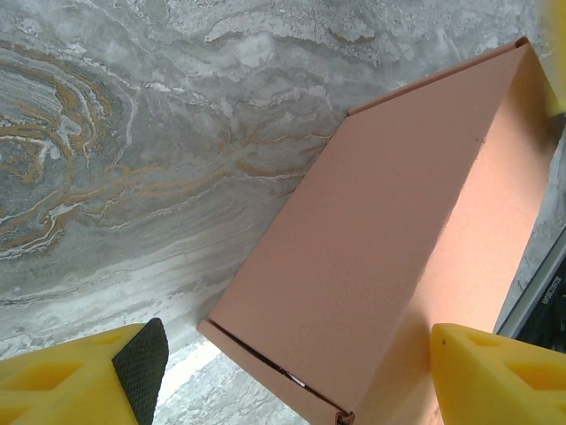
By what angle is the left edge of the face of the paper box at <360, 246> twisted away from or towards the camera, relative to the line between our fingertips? 41° away.
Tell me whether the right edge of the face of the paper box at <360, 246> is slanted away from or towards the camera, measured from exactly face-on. Towards.
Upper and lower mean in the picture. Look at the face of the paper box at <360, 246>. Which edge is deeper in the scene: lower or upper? Upper.
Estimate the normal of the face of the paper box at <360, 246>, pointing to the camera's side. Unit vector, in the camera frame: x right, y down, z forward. x=-0.68, y=-0.62, z=-0.39
